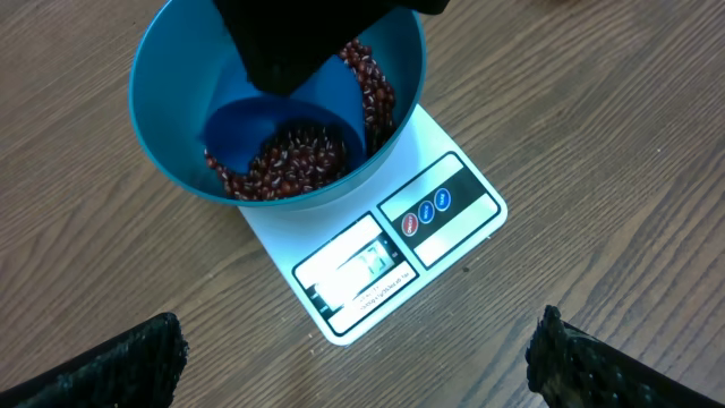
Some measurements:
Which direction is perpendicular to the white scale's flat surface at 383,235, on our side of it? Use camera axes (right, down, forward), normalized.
x=-0.07, y=-0.24, z=-0.97

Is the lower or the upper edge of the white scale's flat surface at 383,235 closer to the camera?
Lower.

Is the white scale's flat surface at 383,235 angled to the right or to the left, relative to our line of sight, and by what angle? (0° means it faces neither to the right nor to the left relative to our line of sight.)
Left by 1°.

